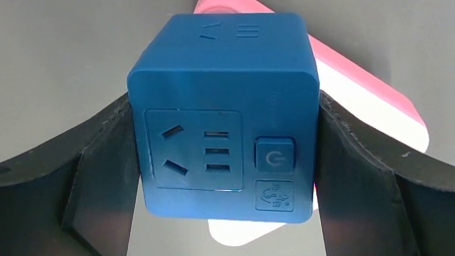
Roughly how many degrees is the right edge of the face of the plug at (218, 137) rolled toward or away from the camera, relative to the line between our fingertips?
6 degrees toward the camera
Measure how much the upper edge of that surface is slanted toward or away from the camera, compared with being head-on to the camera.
33 degrees toward the camera
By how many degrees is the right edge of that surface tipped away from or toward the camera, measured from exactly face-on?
9 degrees toward the camera
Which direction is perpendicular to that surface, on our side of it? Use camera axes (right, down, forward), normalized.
(-0.12, 0.53, -0.84)
